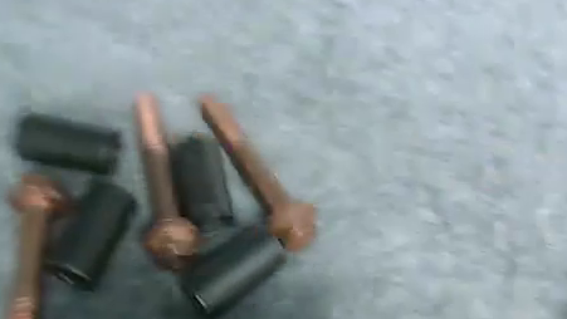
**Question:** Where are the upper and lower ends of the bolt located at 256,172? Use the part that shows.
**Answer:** 202,95 and 307,246

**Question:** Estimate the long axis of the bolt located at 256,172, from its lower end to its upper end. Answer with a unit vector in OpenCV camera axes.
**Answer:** [-0.49, -0.66, 0.56]

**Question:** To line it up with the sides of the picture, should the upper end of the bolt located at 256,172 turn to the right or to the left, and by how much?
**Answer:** turn it to the right by 35 degrees

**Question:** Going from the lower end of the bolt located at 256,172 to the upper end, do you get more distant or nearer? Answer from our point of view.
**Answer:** more distant

